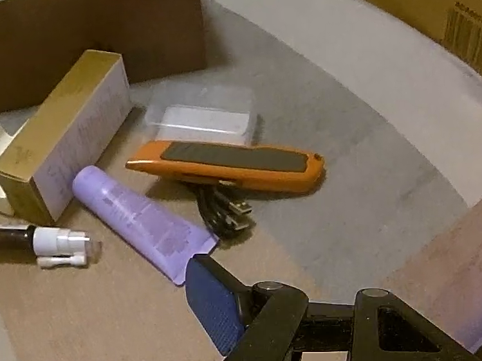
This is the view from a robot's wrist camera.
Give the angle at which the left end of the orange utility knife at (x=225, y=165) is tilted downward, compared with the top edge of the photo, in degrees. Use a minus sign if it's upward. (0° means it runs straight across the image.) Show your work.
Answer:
Ends: left (x=127, y=153); right (x=323, y=177)
Result: -7
